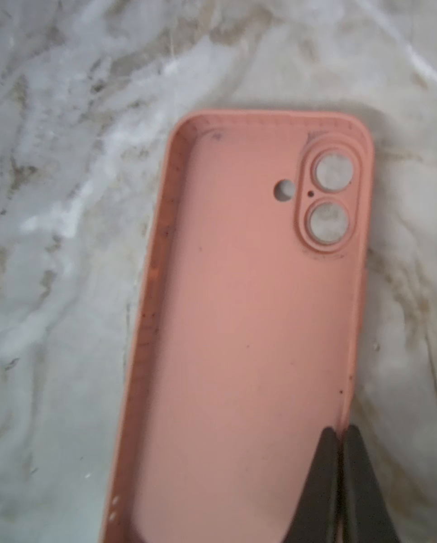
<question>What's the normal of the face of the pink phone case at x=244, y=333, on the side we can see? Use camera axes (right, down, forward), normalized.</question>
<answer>(-0.49, -0.12, -0.87)</answer>
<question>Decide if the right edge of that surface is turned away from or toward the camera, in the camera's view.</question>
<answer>toward the camera</answer>
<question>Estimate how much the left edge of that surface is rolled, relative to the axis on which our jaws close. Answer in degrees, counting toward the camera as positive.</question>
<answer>-8</answer>
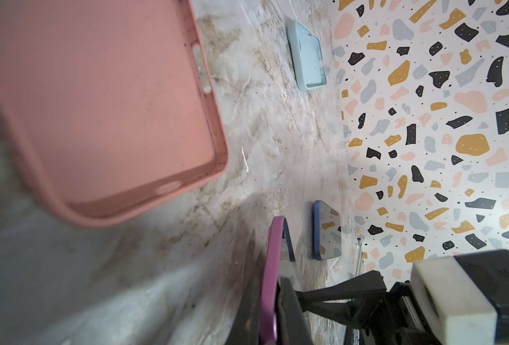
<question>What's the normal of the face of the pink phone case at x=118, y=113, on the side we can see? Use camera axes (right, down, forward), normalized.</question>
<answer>(0.81, -0.12, -0.57)</answer>
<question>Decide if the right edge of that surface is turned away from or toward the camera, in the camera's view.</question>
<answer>away from the camera</answer>
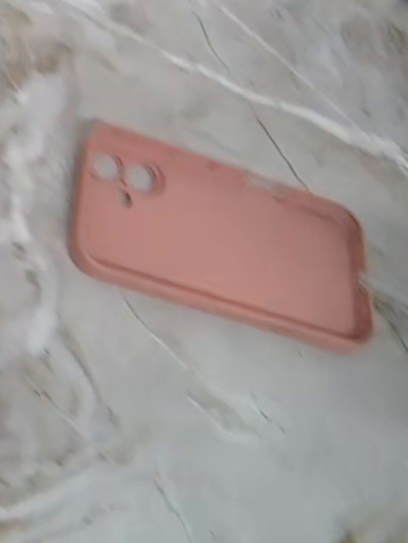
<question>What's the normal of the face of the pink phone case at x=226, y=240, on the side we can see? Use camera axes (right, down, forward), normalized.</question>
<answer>(0.55, -0.41, -0.73)</answer>
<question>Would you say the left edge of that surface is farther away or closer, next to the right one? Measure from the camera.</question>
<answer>closer</answer>
